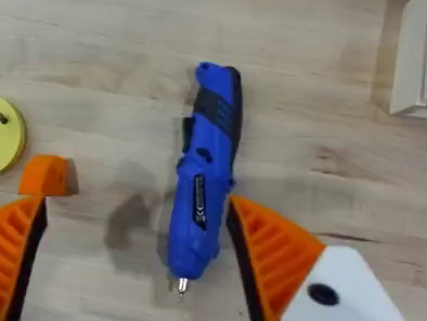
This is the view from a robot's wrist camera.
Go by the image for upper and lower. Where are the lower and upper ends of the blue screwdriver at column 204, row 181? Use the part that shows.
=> column 182, row 296 and column 226, row 64
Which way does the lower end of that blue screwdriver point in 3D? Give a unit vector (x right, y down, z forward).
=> x=-0.17, y=0.97, z=-0.19
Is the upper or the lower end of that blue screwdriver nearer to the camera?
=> The lower end
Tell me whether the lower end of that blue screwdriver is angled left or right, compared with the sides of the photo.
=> Left
